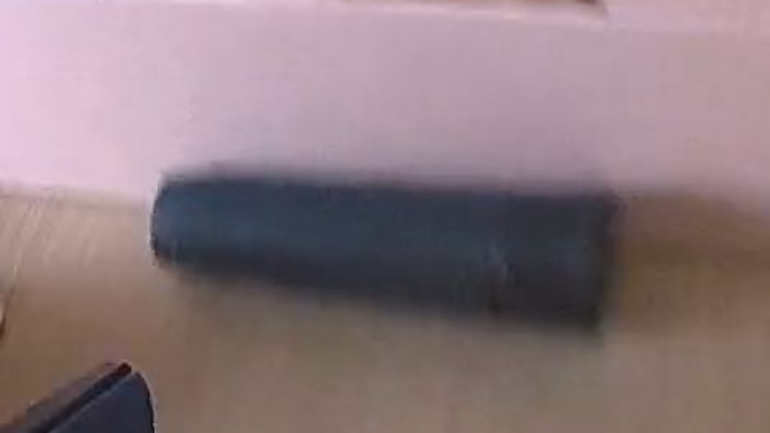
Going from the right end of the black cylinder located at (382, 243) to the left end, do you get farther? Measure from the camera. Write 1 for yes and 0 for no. 1
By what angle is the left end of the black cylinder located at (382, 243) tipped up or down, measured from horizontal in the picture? Up by 6 degrees
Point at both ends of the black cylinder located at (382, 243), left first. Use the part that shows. (152, 218) and (612, 264)
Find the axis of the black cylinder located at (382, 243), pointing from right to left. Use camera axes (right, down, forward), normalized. x=-0.94, y=-0.08, z=0.33
